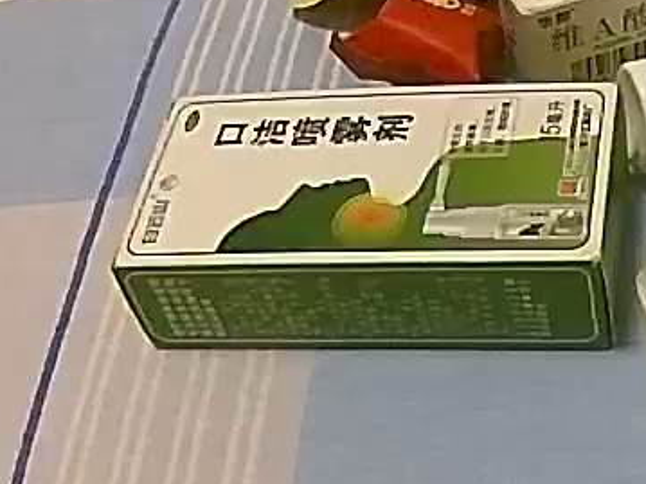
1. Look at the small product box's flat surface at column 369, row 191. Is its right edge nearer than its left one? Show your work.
Normal (right, down, forward): x=-0.25, y=-0.63, z=-0.73
Result: yep
